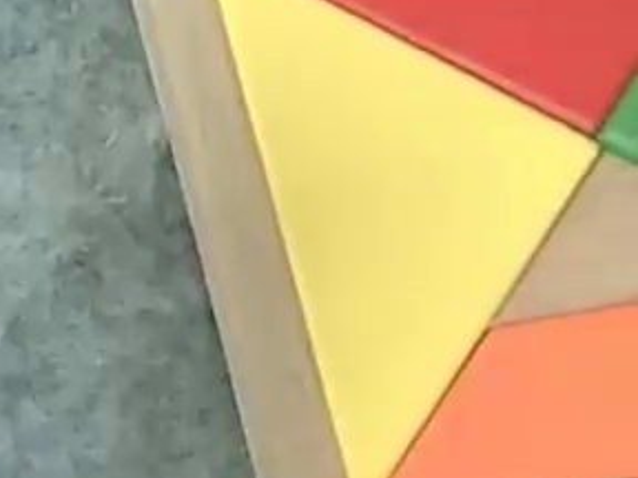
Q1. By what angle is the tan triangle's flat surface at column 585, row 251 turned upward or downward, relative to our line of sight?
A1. 25° up

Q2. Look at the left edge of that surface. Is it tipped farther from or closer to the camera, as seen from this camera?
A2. closer

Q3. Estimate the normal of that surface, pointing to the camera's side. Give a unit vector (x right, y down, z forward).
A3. [0.24, -0.41, -0.88]

